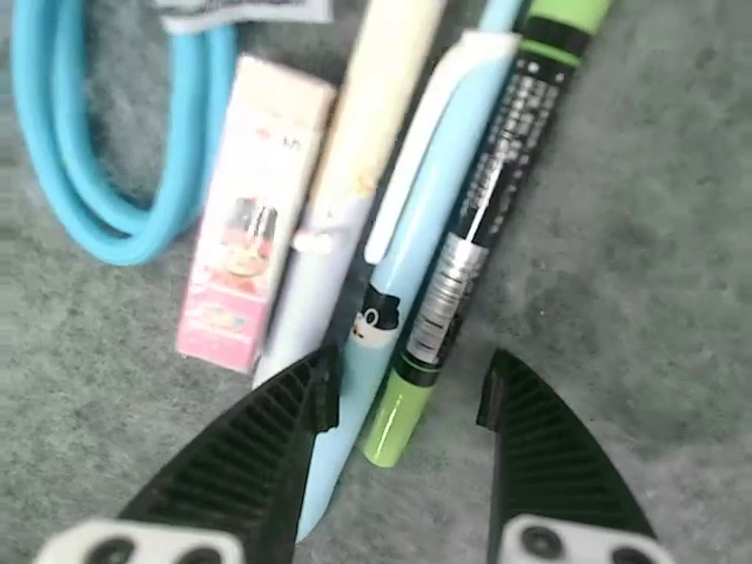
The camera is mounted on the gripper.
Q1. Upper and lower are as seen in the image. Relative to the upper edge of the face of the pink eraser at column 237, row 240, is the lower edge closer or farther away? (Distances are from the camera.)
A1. farther away

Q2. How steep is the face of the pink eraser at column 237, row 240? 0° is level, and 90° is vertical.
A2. 2 degrees

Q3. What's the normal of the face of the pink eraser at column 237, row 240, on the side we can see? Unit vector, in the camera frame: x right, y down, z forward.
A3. (0.01, 0.36, -0.93)

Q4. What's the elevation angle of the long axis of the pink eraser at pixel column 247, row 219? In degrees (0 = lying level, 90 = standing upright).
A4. 2 degrees

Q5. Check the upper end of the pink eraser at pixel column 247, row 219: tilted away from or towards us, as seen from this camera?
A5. towards

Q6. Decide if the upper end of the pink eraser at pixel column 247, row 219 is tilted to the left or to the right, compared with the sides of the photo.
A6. right

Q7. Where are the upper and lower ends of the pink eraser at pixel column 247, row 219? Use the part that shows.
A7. column 287, row 67 and column 208, row 366

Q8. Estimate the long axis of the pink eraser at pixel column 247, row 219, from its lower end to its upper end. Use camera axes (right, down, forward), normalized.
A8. (0.33, -0.88, -0.33)

